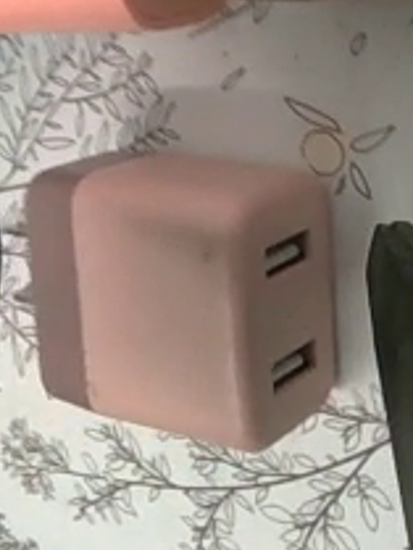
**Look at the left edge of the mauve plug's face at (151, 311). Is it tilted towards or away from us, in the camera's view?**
Away from us

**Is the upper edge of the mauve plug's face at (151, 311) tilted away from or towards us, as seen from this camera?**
Towards us

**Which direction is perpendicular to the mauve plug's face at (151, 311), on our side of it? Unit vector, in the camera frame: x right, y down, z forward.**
[-0.58, 0.27, -0.76]

